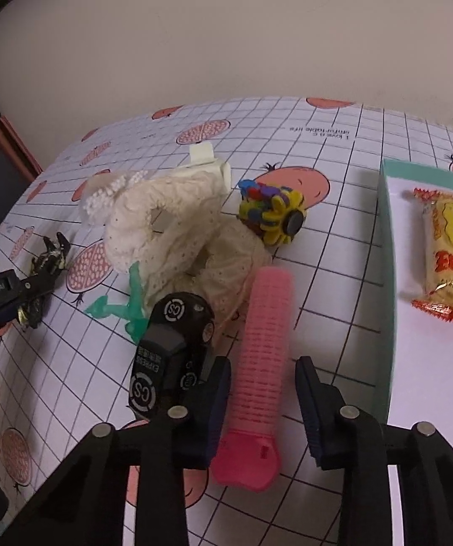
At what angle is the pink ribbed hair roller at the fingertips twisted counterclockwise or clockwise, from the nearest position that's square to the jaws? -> 11 degrees clockwise
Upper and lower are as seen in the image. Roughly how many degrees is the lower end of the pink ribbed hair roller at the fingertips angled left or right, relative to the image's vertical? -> 9 degrees left
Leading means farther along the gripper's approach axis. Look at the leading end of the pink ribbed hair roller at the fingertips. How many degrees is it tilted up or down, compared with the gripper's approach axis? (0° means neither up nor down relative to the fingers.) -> 52 degrees up
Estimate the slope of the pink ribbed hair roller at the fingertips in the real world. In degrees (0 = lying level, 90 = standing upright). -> 2 degrees
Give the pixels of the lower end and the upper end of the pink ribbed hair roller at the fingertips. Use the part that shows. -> (241, 489) and (276, 266)
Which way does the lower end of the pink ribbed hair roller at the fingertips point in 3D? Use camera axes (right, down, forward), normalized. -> (-0.21, 0.87, -0.45)
